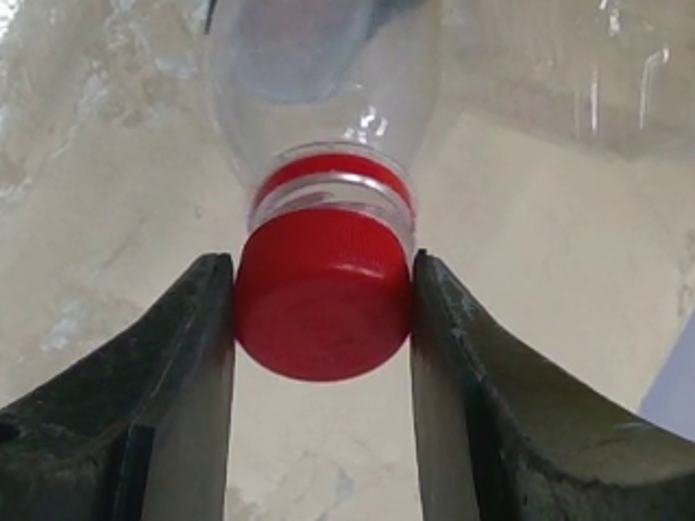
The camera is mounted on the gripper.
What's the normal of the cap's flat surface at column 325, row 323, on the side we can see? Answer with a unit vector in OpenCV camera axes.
(0.07, 0.69, -0.72)
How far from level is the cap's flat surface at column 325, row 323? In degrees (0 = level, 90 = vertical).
31°
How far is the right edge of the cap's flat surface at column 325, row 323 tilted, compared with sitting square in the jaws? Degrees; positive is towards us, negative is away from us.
-4
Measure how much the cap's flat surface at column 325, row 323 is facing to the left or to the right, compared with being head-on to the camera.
right by 5°
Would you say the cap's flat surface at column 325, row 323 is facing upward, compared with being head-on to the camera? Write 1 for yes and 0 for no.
0
